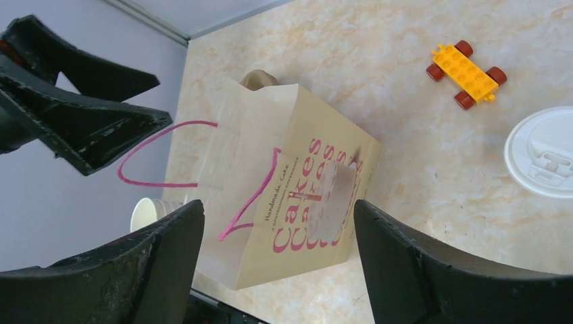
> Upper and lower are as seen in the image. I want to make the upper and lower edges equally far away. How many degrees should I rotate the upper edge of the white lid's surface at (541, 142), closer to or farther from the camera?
Turn it closer to the camera by 13 degrees.
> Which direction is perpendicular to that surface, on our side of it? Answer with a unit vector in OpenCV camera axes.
[-0.59, -0.16, -0.79]
